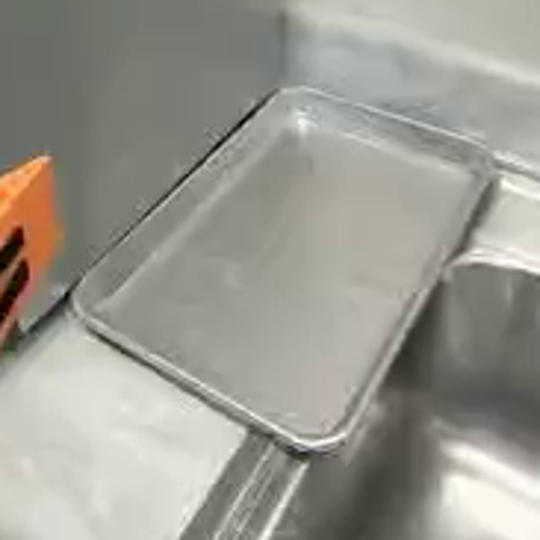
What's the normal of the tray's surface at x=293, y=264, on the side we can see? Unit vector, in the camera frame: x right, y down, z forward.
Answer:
x=-0.05, y=-0.65, z=-0.76
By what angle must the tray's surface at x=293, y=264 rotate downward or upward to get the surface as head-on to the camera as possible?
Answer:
Turn it down by 41°.
